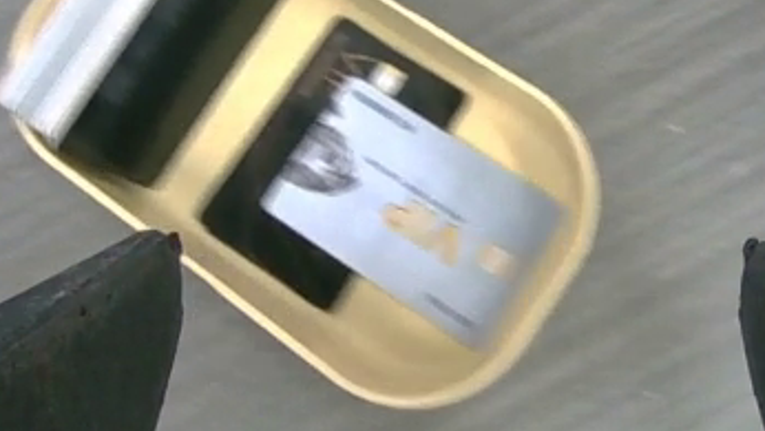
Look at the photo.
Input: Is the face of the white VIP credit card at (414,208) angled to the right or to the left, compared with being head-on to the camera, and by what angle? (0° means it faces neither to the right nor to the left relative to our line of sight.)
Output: Left by 9 degrees
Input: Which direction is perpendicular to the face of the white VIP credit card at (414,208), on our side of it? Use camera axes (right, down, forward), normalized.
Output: (-0.18, -0.12, -0.98)
